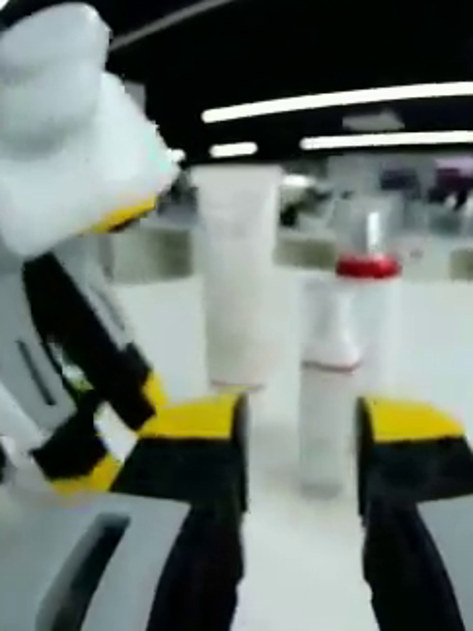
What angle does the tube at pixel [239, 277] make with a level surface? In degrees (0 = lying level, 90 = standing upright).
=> 88°
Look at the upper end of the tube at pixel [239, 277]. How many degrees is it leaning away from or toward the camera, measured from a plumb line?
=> 0°
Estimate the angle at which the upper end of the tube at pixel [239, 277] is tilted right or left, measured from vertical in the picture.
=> left by 1°
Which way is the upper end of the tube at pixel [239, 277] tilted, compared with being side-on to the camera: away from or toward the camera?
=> toward
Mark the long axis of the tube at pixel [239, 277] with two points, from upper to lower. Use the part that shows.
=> [238, 166] and [243, 388]
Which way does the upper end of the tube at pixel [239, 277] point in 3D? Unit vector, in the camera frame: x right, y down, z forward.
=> x=-0.03, y=-0.97, z=-0.25
